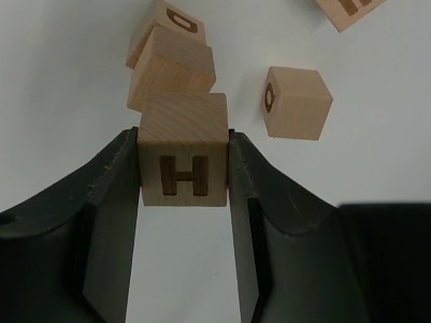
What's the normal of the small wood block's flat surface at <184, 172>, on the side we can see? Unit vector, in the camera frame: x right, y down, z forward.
(0.03, 0.65, -0.76)
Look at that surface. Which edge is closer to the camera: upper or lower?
upper
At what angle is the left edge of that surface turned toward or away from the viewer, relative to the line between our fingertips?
0°
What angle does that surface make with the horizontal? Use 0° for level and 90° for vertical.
3°
